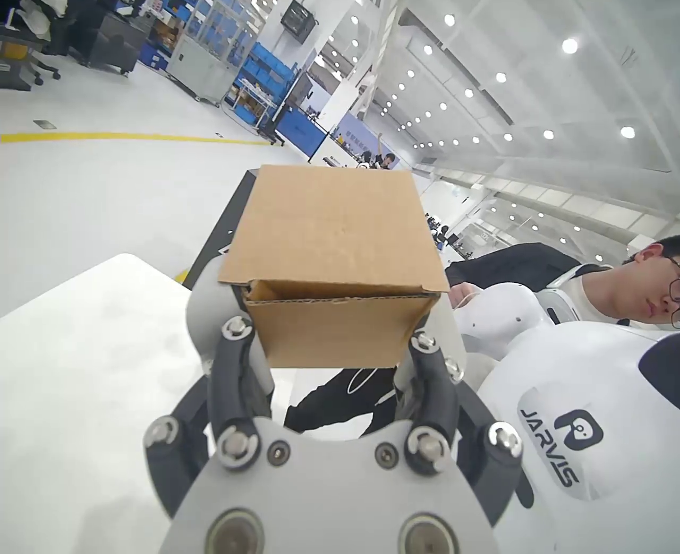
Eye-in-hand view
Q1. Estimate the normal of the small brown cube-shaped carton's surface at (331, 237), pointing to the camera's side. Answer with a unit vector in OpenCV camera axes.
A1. x=0.09, y=-0.58, z=-0.81

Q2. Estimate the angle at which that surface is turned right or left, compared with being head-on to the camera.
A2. Right by 5°.

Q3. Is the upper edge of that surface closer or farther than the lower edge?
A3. Farther.

